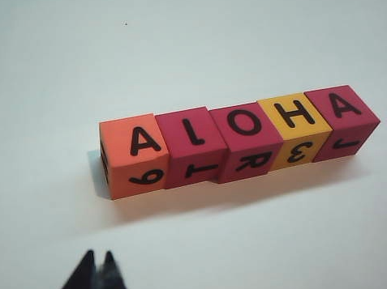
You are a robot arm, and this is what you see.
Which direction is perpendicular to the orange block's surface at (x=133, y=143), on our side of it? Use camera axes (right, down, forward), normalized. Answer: (0.15, -0.61, -0.78)
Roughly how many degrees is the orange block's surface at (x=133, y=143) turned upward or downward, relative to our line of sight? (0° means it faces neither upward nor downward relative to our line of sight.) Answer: 38° up
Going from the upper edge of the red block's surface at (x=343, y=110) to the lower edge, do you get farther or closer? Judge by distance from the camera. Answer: closer
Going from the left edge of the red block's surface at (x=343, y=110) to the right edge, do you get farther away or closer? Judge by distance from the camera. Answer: farther away
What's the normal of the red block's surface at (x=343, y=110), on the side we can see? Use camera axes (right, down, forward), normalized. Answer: (0.17, -0.62, -0.76)
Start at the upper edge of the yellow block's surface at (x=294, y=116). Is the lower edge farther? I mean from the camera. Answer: no
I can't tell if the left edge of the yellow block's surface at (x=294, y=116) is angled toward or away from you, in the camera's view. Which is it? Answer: toward
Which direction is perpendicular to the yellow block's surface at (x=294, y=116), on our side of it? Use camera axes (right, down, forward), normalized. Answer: (0.17, -0.62, -0.77)
